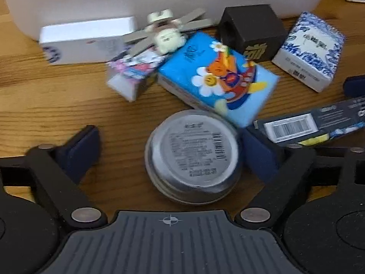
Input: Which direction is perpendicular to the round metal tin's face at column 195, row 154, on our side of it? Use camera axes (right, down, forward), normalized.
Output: [0.12, -0.39, -0.91]
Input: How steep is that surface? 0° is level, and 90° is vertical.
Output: 2 degrees
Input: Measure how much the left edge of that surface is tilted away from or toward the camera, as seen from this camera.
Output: 10 degrees toward
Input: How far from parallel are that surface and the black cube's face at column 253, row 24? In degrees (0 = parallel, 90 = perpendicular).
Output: 4 degrees
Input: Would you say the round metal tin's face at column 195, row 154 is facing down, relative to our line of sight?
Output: nope
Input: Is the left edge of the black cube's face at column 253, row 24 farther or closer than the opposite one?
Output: closer
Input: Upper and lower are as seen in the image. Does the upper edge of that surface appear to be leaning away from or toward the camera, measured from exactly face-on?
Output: away
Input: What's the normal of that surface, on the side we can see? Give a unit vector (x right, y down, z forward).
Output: [0.18, -0.36, -0.92]
